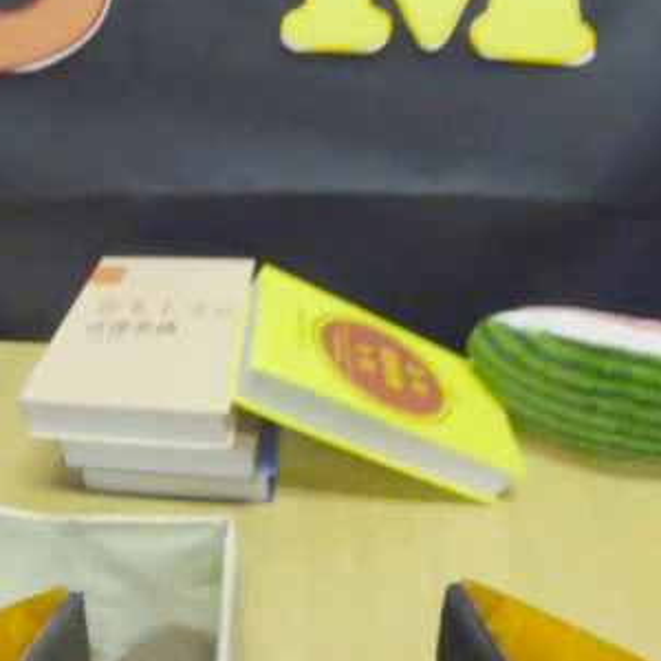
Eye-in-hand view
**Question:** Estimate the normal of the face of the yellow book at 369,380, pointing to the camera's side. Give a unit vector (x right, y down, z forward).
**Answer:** [0.54, -0.71, -0.44]

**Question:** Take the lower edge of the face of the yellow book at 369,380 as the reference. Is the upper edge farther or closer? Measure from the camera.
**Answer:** Farther.

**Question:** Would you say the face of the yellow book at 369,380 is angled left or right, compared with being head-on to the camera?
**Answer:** Right.

